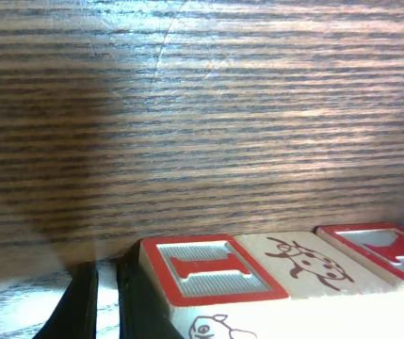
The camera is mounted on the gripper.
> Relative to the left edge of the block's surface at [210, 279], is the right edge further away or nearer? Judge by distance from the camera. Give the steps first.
Normal (right, down, forward): (0.11, -0.94, -0.31)
Result: Further away
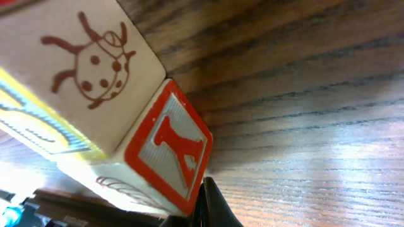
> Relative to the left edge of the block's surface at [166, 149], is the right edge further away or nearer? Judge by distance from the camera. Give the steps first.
Normal (right, down, forward): (0.83, -0.15, -0.54)
Result: Further away
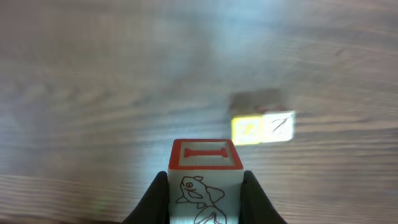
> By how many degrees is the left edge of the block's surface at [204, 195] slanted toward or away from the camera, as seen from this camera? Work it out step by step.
Normal (right, down, forward): (0.02, 0.18, -0.98)
Result: Toward by 3 deg
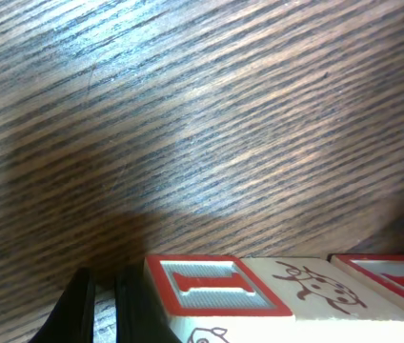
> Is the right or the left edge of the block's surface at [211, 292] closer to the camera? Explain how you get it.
Normal (right, down, forward): (0.10, -0.97, -0.20)
Result: Left
